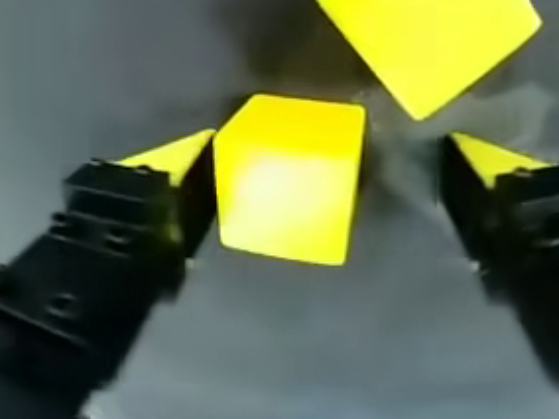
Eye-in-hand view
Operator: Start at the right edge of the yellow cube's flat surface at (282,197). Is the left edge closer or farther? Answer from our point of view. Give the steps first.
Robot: Normal (right, down, forward): [-0.27, 0.55, -0.79]
Result: Farther
